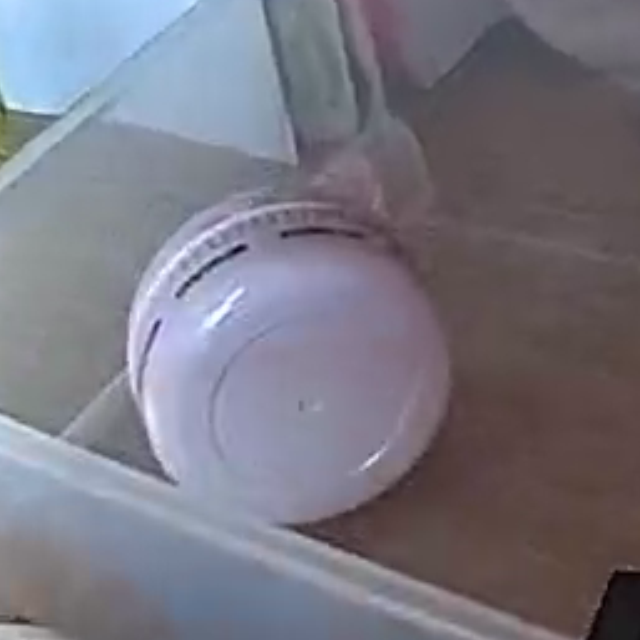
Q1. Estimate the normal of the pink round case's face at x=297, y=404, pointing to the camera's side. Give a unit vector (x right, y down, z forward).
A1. (0.39, 0.49, -0.78)

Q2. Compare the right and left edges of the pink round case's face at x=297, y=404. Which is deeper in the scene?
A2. right

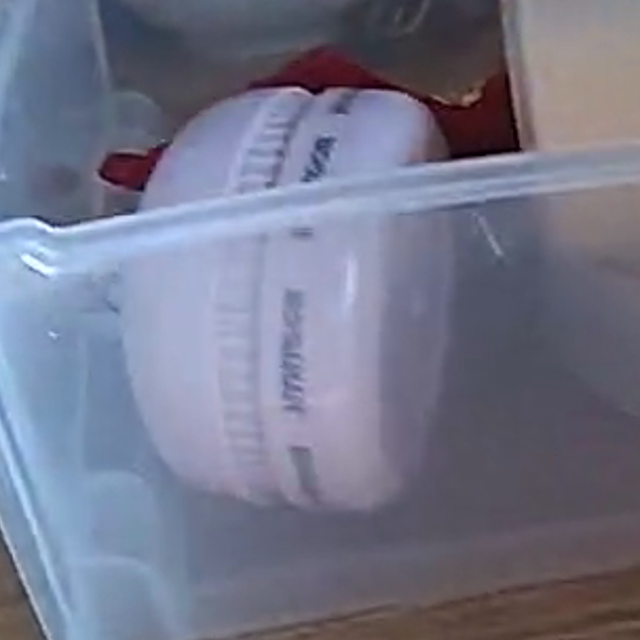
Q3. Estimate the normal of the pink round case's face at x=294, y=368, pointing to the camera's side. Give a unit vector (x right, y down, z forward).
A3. (0.12, 0.62, -0.78)

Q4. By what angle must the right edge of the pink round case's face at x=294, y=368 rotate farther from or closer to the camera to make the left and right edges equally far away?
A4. turn it closer to the camera by 8 degrees

